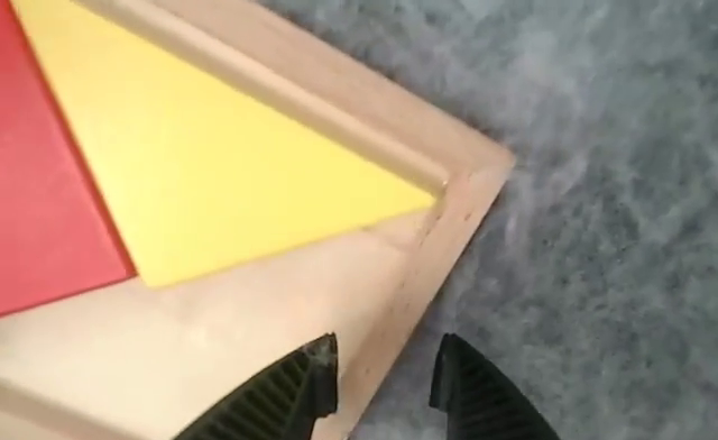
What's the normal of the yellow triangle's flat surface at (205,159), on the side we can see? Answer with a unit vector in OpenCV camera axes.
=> (0.01, 0.20, -0.98)
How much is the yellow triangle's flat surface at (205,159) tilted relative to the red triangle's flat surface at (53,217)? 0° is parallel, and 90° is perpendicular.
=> 1°
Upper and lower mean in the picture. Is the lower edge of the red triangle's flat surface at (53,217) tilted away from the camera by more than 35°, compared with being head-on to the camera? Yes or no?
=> no
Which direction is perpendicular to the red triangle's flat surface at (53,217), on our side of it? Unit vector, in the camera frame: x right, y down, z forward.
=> (0.00, 0.20, -0.98)
